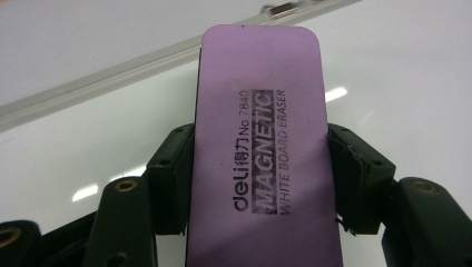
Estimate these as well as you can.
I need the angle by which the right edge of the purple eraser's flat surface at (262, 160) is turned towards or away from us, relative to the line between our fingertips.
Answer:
1 deg away
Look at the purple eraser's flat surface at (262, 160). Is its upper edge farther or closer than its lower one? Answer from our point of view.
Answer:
farther
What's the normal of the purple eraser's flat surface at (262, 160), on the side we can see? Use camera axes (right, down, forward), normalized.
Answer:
(0.01, -0.31, -0.95)
